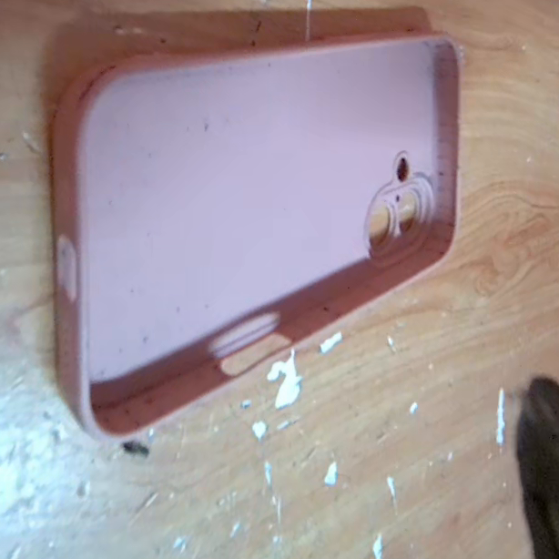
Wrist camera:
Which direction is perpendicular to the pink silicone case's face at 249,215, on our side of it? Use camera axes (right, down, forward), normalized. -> (0.75, 0.30, -0.59)
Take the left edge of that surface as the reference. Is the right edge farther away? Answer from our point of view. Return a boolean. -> true
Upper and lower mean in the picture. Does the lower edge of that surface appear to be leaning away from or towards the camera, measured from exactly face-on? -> away
